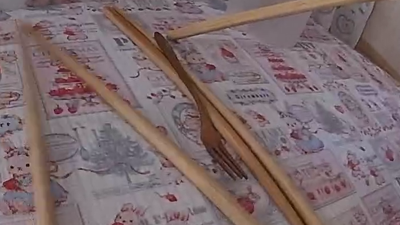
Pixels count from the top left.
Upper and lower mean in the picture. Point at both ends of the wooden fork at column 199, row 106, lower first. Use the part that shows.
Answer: column 233, row 184 and column 158, row 30
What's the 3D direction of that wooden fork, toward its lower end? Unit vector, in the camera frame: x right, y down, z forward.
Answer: [0.35, 0.72, -0.60]
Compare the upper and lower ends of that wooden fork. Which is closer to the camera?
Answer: the lower end
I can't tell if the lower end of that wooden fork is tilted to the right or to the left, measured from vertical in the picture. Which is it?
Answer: to the right
